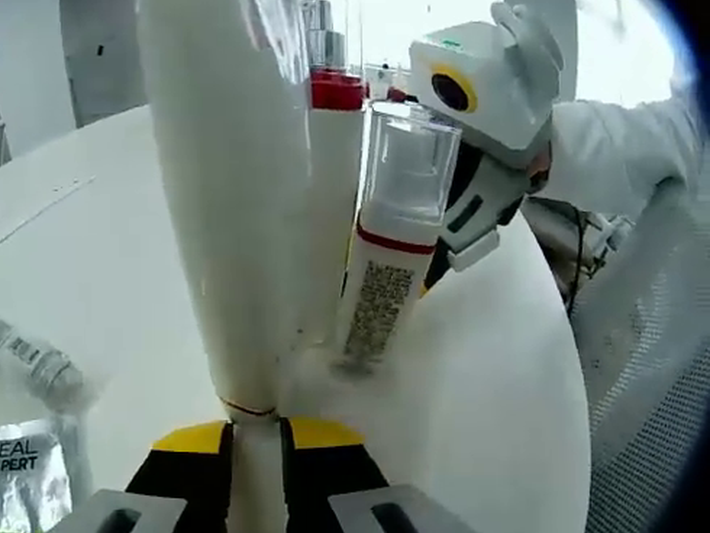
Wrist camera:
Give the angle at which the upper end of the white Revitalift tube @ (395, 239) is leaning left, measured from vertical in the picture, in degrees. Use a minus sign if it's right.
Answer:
-16
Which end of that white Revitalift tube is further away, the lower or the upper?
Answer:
Lower.
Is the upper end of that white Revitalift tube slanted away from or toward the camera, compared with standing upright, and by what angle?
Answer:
Away by 4°.
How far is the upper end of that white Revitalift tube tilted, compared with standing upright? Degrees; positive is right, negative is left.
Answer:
1
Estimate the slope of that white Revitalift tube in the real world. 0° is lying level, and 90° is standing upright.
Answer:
86°.
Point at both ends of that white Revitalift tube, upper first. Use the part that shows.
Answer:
(423, 107) and (349, 368)
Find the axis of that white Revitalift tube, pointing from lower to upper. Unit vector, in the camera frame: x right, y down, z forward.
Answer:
(0.21, -0.82, -0.54)
